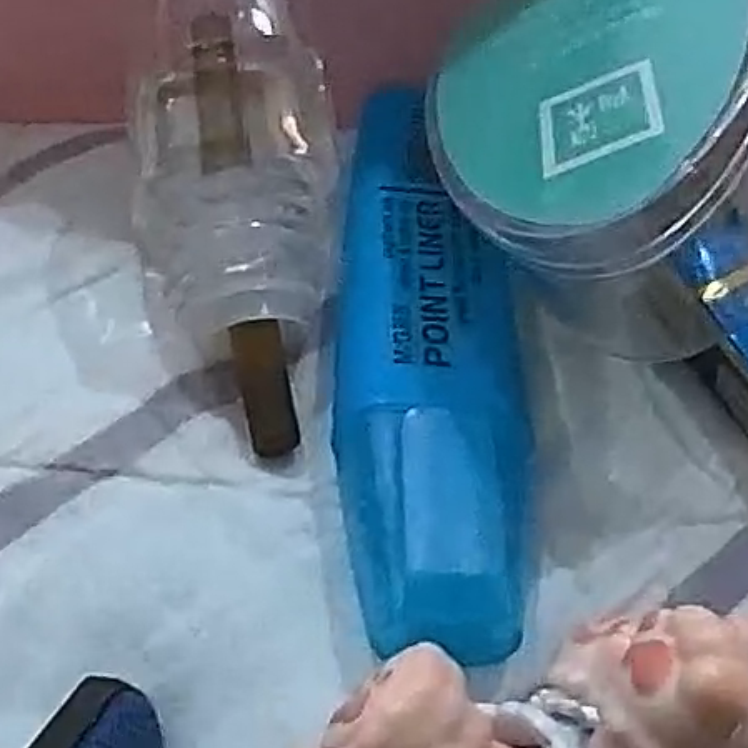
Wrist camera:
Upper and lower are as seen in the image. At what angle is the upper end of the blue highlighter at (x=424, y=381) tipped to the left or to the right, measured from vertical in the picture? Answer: To the left by 5 deg
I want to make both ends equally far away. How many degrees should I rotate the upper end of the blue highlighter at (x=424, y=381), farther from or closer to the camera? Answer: Turn it closer to the camera by 45 deg
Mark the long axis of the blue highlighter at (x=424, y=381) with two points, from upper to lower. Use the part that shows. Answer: (x=405, y=89) and (x=451, y=672)
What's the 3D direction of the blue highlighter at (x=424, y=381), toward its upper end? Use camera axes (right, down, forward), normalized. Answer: (-0.03, -0.75, 0.66)
